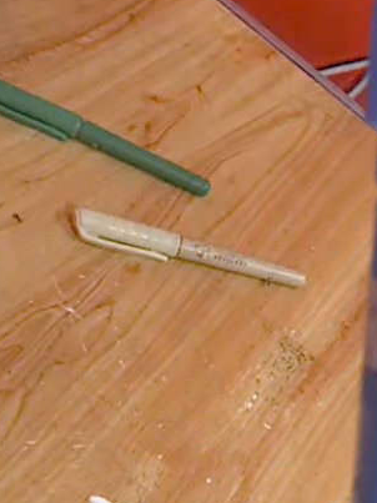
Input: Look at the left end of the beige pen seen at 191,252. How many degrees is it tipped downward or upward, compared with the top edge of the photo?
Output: 14 deg upward.
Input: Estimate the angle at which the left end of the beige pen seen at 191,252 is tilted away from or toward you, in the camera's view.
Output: 18 deg toward me.
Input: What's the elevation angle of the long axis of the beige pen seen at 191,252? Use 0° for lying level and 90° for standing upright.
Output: 2 deg.
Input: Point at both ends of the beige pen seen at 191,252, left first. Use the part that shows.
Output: 70,222 and 305,281
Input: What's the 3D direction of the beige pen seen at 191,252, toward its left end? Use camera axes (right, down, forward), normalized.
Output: [-0.93, -0.22, -0.31]
